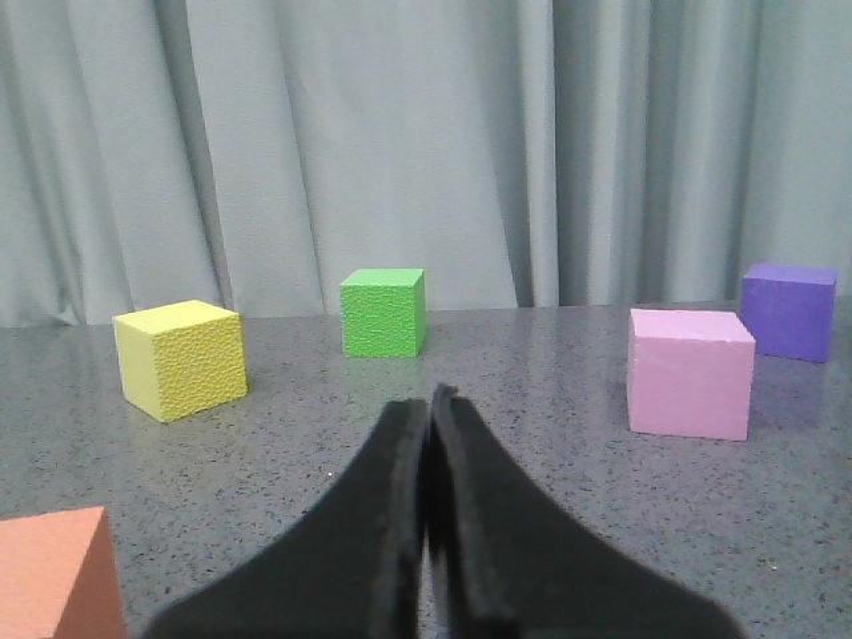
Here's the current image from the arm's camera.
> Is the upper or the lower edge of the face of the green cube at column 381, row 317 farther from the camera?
lower
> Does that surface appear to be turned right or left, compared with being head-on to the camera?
left
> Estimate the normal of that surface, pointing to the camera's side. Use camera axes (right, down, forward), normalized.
x=-0.11, y=0.29, z=-0.95
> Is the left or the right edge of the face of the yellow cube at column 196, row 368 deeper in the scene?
right
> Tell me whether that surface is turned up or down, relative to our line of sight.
down
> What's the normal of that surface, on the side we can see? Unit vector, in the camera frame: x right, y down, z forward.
x=0.70, y=0.18, z=-0.69
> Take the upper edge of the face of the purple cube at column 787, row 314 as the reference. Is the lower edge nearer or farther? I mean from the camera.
farther
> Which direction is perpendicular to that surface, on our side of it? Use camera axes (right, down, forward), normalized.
x=-0.56, y=0.25, z=-0.79
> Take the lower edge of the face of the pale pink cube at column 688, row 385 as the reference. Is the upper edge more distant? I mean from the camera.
no
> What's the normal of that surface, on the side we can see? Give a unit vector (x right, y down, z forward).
x=-0.26, y=0.28, z=-0.92
